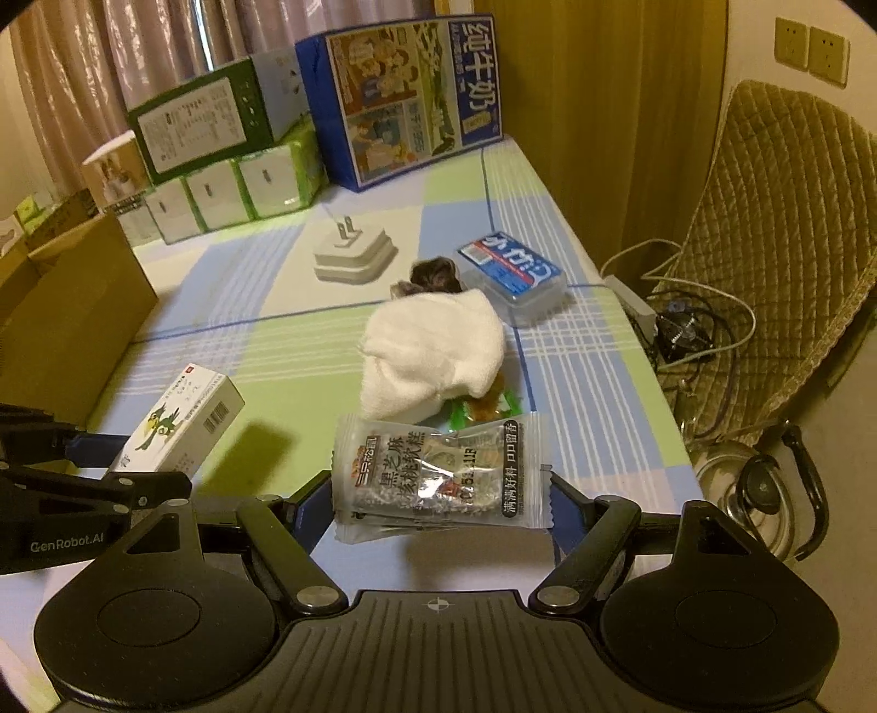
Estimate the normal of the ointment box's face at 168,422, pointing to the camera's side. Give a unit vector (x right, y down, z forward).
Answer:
x=-0.09, y=-0.69, z=-0.71
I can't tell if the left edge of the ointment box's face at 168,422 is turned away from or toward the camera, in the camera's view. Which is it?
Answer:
Away.
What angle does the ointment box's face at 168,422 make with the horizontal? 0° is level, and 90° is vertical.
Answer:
1 degree.
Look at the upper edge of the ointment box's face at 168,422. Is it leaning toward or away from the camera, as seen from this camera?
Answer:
Away.
